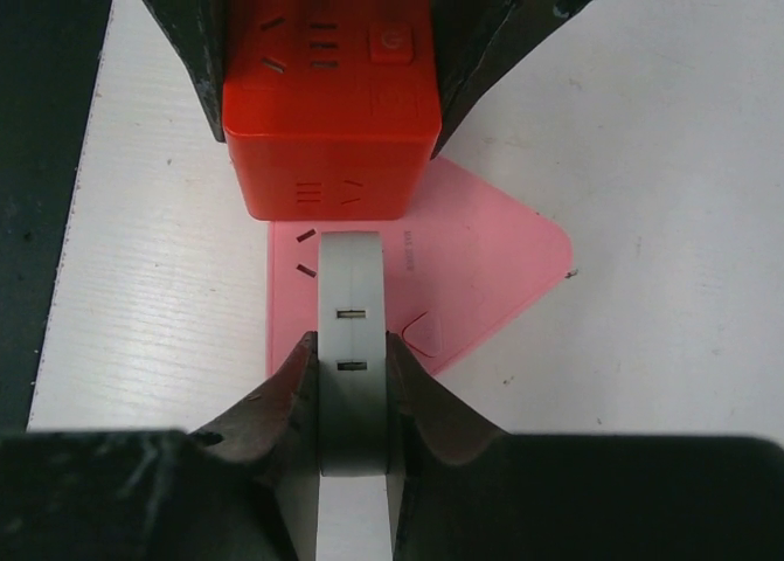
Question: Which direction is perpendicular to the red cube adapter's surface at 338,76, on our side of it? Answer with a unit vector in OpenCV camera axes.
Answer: [0.15, -0.23, -0.96]

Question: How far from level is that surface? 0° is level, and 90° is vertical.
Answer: 10°.

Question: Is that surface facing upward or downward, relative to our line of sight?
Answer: Up.

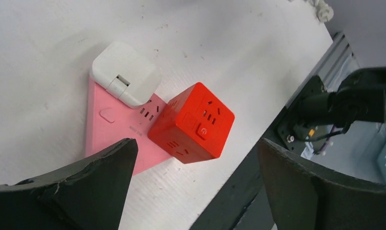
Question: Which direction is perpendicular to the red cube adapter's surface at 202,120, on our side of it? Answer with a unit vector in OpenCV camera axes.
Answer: [0.45, -0.22, -0.86]

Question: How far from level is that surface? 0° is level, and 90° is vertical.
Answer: 5°.

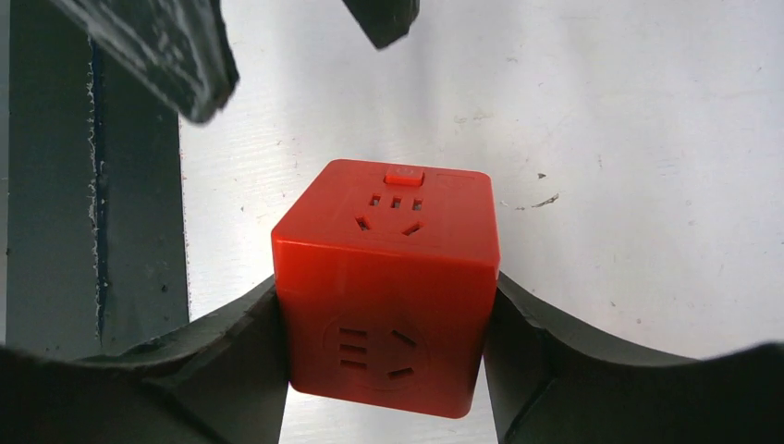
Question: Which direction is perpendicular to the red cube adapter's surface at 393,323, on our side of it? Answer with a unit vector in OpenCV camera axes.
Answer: [-0.16, 0.43, -0.89]

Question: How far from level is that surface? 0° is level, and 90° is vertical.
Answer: 33°.

